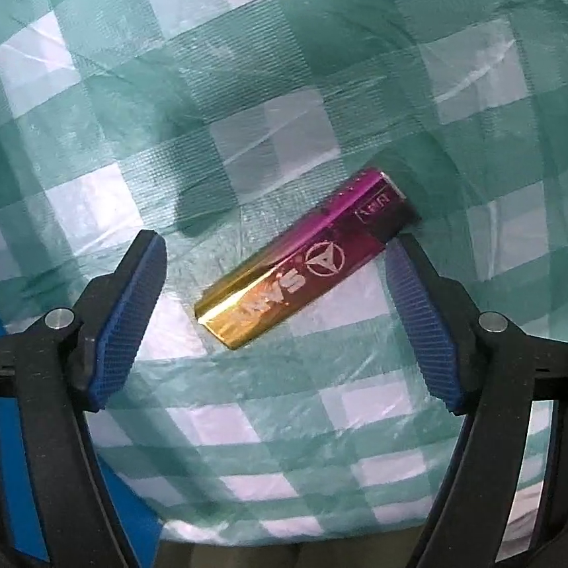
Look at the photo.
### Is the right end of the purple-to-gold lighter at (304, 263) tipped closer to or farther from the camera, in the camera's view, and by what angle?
closer by 19 degrees

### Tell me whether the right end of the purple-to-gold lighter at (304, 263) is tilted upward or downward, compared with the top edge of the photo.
up

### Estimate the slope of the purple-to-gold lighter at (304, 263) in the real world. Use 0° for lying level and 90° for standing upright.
1 degree

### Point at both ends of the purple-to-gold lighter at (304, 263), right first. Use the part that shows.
(398, 188) and (205, 331)

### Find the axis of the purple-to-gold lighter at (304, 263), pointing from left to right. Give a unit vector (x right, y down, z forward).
(0.75, -0.55, -0.36)

